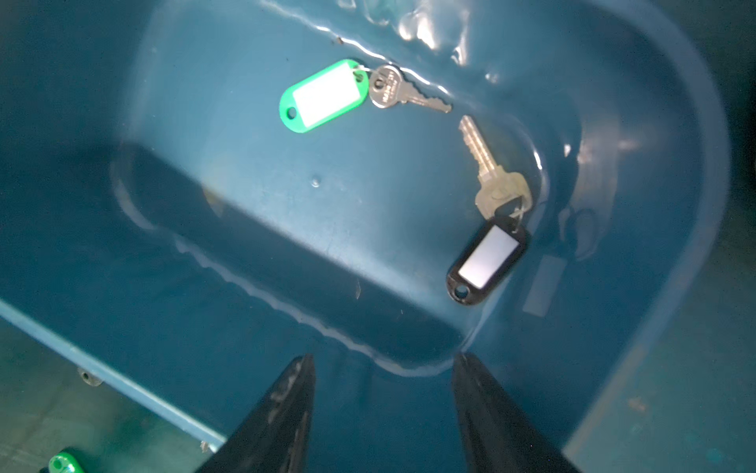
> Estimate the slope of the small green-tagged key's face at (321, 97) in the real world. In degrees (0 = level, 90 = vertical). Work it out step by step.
Normal (right, down, forward): [-0.12, 0.17, -0.98]
Up: [-0.10, 0.15, -0.98]
Result: 2°
